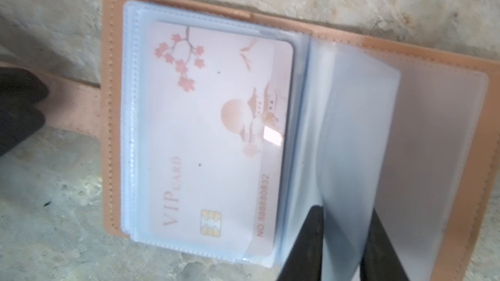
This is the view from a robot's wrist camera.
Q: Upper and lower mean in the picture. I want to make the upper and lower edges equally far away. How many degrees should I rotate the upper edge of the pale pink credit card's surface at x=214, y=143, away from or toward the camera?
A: turn it 23 deg away from the camera
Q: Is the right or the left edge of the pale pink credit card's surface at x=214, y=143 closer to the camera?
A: right
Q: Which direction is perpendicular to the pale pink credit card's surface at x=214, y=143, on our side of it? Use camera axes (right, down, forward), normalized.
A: x=-0.37, y=0.35, z=-0.86
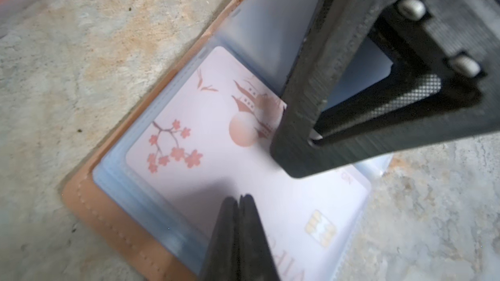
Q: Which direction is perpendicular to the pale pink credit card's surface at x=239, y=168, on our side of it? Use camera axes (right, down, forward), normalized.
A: x=0.35, y=-0.07, z=-0.93
